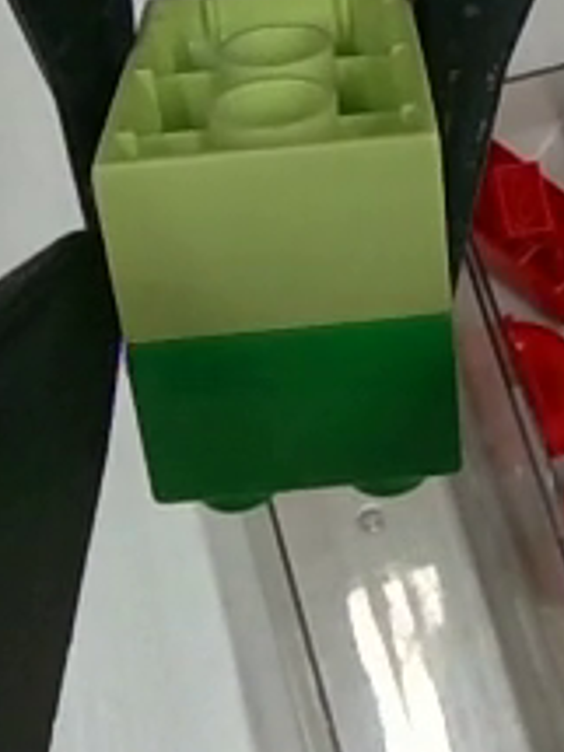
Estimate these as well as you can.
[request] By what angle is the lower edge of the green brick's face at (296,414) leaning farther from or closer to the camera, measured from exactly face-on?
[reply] Farther by 35°.
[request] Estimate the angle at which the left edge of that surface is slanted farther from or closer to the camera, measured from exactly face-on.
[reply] 0°.
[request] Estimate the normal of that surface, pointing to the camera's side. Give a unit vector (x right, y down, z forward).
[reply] [-0.02, 0.55, -0.84]
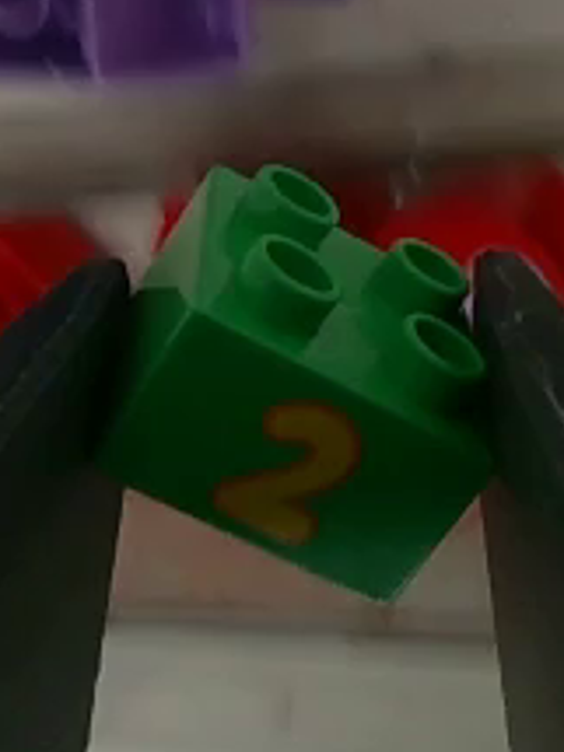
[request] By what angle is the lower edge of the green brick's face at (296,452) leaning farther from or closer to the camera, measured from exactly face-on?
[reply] Farther by 35°.
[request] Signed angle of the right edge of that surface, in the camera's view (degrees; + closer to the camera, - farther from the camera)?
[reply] 6
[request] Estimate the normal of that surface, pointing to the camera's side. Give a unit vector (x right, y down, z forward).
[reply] [-0.10, 0.53, -0.84]
